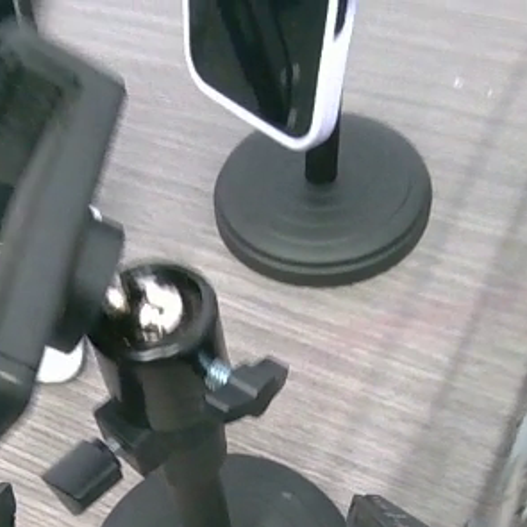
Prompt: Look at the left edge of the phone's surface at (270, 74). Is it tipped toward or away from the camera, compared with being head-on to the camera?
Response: Away.

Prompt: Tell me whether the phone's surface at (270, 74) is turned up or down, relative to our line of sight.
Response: Down.

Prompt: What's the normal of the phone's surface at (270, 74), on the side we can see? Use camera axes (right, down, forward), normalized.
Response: x=-0.73, y=0.43, z=-0.53

